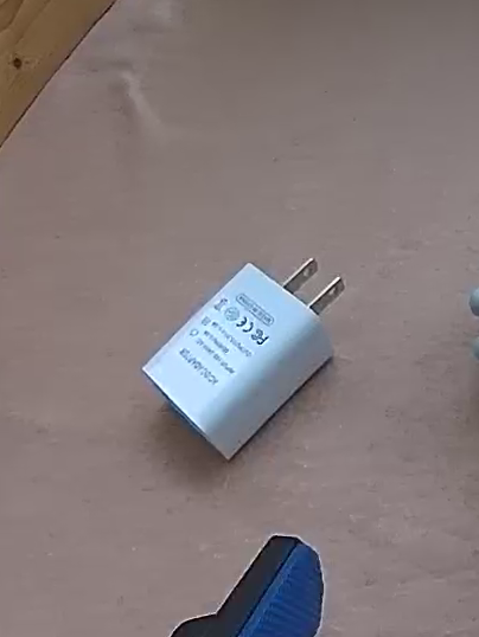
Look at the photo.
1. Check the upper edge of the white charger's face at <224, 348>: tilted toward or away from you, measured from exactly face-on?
Away.
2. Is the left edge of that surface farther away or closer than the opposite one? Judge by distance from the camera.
Farther away.
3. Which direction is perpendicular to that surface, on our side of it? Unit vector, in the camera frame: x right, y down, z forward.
(-0.33, -0.55, -0.77)
